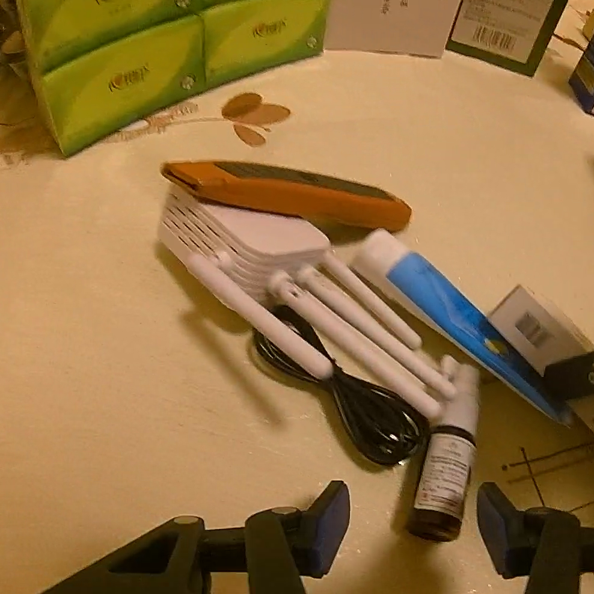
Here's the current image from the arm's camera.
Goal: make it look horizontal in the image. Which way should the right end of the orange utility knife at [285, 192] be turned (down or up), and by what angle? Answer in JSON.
{"turn": "up", "degrees": 9}
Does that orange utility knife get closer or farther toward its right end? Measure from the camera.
Farther
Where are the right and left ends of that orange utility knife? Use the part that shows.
[410, 218] and [160, 176]
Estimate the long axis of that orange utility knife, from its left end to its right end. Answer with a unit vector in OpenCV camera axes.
x=0.89, y=0.05, z=0.45
